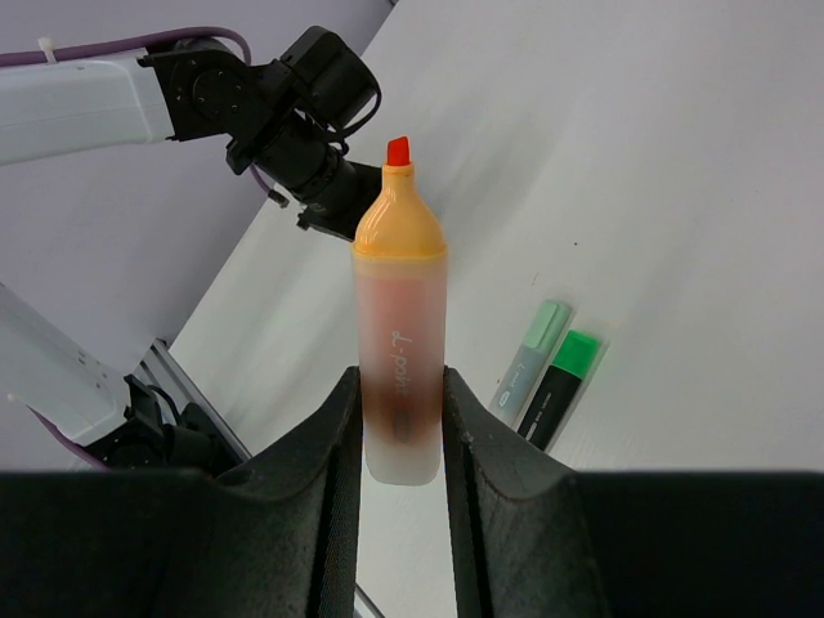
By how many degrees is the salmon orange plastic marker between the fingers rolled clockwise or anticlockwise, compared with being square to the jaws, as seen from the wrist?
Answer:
1 deg clockwise.
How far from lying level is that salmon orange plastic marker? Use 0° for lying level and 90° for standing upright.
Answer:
41 deg.
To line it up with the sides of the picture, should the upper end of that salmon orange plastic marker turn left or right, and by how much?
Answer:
0 deg.
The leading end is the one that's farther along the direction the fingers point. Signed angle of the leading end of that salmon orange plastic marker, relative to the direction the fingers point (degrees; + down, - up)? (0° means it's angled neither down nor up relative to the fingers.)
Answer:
-64
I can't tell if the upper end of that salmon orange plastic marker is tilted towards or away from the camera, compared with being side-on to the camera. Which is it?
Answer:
Towards the camera.
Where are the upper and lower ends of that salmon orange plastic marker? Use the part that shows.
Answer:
(402, 138) and (399, 485)
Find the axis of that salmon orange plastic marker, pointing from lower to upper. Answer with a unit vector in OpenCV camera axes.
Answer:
x=0.02, y=-0.92, z=-0.40
